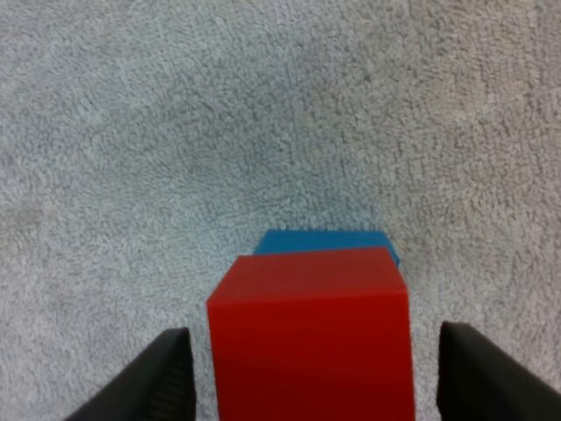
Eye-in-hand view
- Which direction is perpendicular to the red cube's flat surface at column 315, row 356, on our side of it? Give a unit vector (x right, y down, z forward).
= x=-0.02, y=0.14, z=-0.99
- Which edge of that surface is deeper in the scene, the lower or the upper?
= lower
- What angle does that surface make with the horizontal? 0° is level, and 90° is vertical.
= 4 degrees
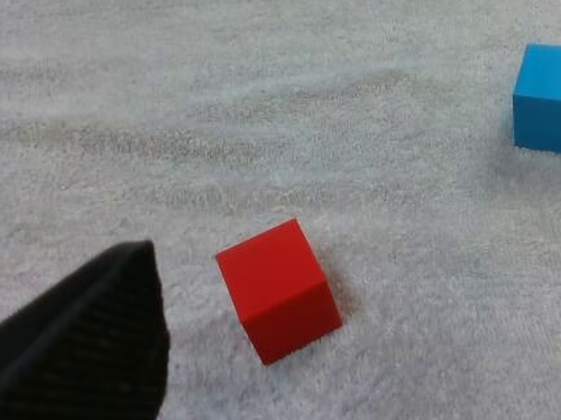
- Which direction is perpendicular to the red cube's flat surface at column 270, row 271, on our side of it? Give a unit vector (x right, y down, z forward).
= x=-0.23, y=-0.60, z=-0.77
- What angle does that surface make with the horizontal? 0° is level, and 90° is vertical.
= 0 degrees
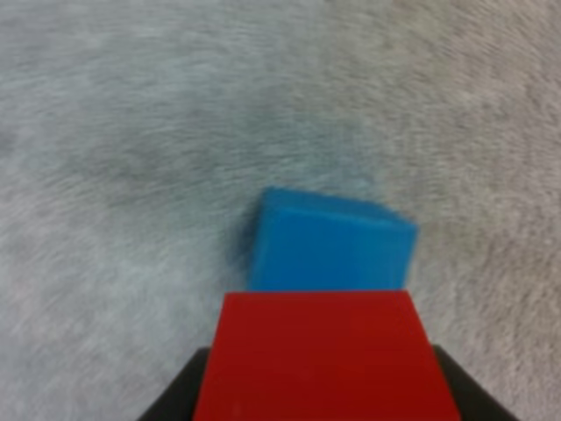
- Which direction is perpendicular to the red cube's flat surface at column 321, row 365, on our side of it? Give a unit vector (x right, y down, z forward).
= x=-0.02, y=-0.92, z=-0.40
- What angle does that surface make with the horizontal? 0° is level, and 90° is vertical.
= 81 degrees
